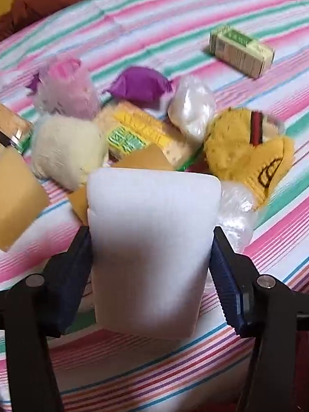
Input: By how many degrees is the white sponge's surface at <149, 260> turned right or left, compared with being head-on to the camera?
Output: 7° left
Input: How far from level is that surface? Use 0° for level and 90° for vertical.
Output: 40°
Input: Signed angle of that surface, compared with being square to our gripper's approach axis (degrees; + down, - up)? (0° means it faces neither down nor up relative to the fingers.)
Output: -3
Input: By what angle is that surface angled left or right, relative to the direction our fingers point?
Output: 6° left
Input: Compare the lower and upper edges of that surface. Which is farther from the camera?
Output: lower
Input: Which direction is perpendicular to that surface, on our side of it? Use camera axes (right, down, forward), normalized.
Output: x=-0.09, y=0.36, z=-0.93
